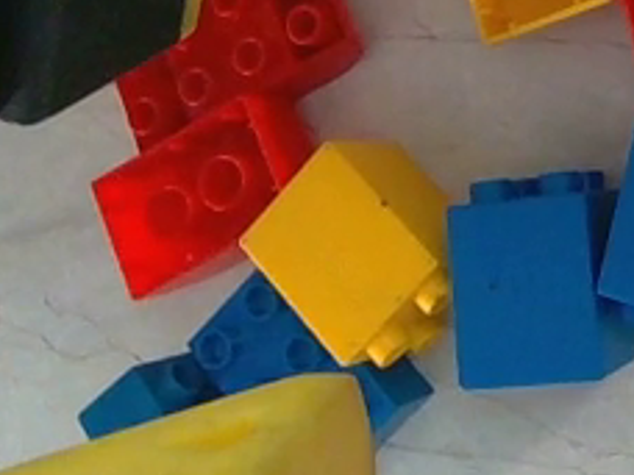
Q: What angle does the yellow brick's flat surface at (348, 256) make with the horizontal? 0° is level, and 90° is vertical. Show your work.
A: Normal (right, down, forward): [-0.53, 0.06, -0.85]
Up: [-0.53, 0.05, -0.85]
Result: 1 deg
